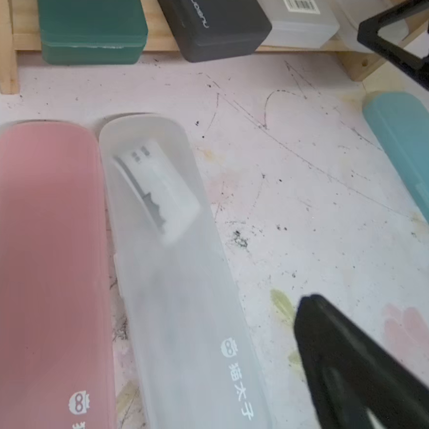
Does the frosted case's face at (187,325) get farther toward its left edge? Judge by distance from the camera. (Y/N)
N
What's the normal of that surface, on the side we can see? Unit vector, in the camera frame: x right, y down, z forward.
(0.39, -0.30, -0.87)
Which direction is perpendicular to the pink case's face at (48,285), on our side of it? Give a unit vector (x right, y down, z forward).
(0.44, -0.30, -0.85)
